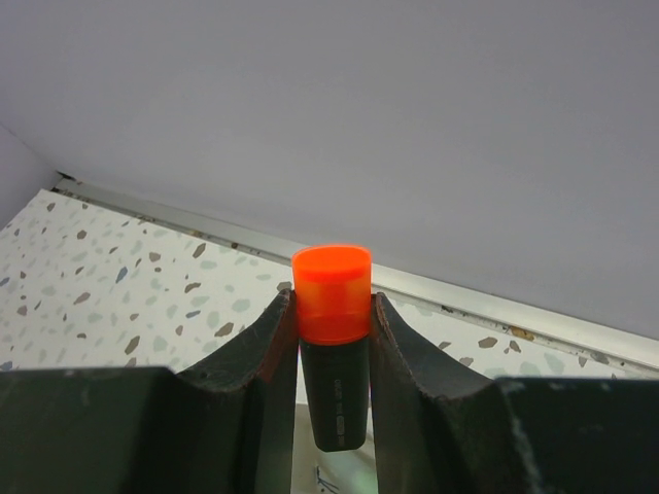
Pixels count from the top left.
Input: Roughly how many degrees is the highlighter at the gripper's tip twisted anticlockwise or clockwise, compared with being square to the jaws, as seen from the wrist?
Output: Anticlockwise by 3 deg
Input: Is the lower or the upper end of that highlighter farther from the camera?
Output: Lower
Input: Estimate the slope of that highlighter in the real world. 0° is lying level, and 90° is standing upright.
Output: 52 deg
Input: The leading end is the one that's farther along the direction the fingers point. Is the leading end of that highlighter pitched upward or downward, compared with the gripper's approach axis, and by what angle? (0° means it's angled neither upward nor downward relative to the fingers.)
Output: Up by 59 deg
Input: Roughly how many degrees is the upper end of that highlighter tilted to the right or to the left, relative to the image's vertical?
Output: Left by 3 deg
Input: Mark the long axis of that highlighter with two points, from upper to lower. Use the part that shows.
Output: column 330, row 245 and column 340, row 450
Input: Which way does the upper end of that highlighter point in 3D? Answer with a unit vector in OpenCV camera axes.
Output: x=-0.05, y=-0.95, z=-0.32
